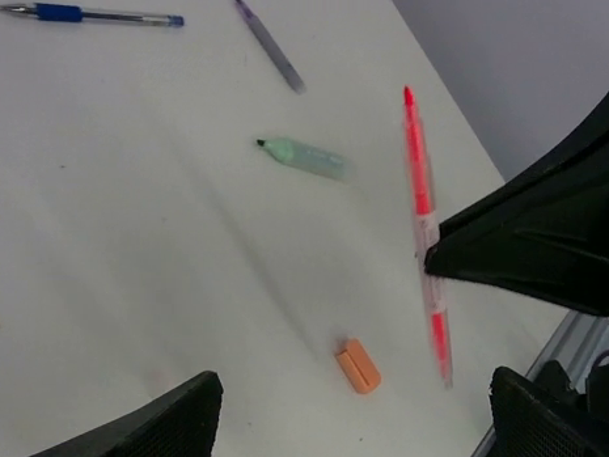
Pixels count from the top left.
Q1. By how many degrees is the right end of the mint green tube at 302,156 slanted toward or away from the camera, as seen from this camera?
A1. 26° away from the camera

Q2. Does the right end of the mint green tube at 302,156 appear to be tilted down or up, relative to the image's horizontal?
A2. down

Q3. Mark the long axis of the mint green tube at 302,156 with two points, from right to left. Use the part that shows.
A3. 346,170 and 257,141

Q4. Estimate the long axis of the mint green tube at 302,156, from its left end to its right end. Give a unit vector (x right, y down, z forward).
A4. [0.86, 0.19, 0.47]

